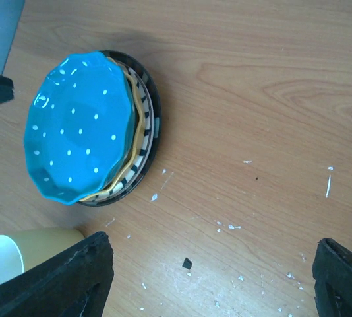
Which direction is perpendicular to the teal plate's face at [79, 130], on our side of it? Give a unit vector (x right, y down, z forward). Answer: (-0.55, -0.11, -0.83)
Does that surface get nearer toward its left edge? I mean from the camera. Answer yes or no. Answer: No.
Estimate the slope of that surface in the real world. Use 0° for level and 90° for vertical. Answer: 4°.
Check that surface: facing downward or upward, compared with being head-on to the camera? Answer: Upward.
